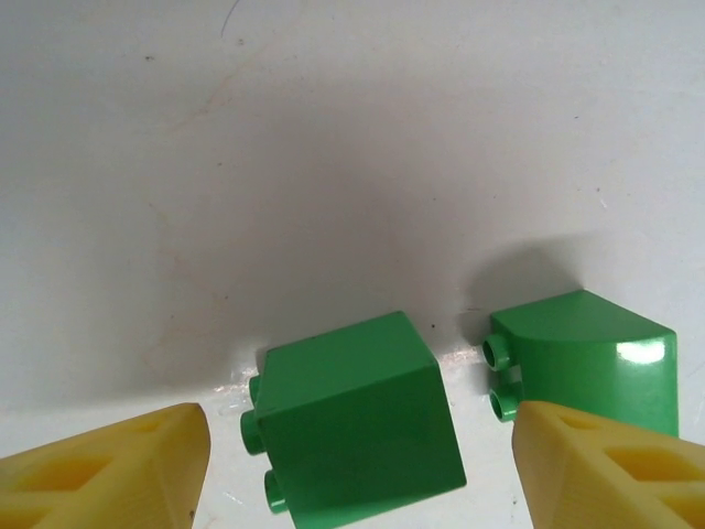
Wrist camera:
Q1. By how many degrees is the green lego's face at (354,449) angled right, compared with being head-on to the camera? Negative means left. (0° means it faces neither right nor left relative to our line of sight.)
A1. 6

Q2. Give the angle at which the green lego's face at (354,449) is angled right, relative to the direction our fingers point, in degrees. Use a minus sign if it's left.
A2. 6

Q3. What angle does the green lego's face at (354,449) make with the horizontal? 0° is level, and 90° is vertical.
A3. 2 deg

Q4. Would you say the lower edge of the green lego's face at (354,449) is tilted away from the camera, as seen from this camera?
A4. yes

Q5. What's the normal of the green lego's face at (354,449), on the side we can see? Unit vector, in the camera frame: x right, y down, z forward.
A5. (0.09, 0.20, -0.98)

